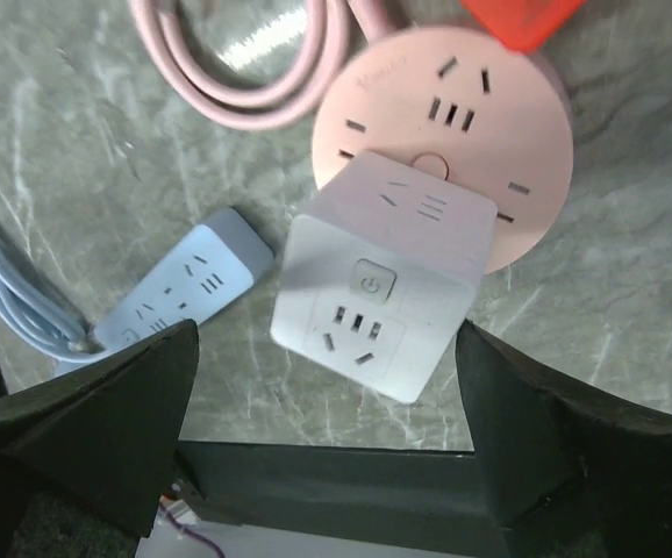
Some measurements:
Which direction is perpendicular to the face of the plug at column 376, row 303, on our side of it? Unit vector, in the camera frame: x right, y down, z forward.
(-0.37, 0.53, -0.76)

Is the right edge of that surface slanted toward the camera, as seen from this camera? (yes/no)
yes

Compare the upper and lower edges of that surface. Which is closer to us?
upper

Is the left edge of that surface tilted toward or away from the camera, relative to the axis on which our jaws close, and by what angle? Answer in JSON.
{"direction": "away", "degrees": 21}

